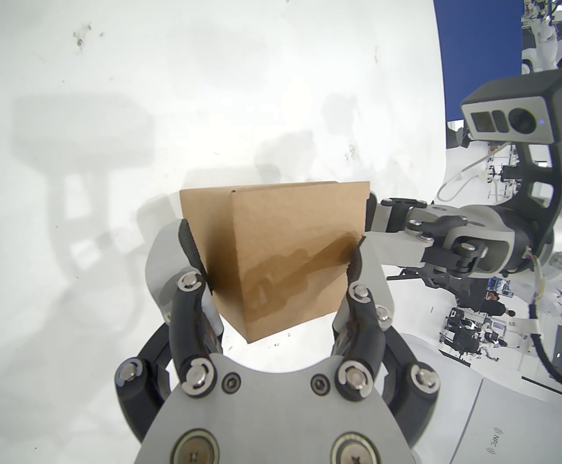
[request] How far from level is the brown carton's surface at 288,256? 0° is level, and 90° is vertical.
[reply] 14°
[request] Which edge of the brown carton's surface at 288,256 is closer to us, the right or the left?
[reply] the left edge
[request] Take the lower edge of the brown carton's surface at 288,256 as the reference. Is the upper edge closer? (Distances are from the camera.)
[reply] yes
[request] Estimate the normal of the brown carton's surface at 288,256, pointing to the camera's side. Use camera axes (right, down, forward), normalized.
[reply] x=0.45, y=0.20, z=-0.87
